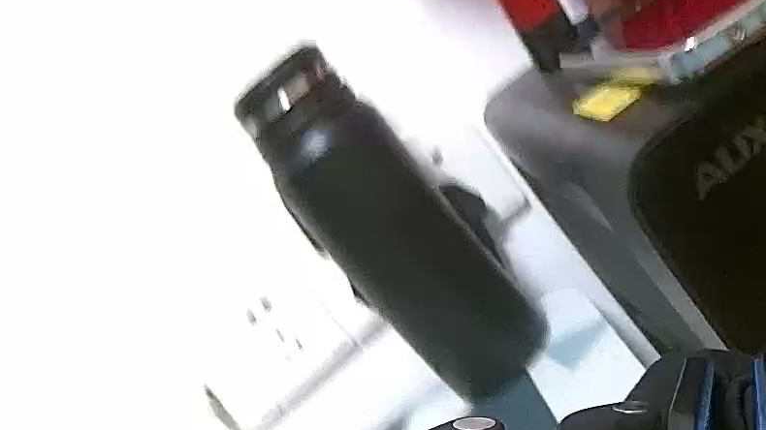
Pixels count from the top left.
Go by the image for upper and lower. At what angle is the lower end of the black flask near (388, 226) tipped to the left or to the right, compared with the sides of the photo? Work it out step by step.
Ends: lower (520, 374); upper (269, 70)
Result: 40° to the right
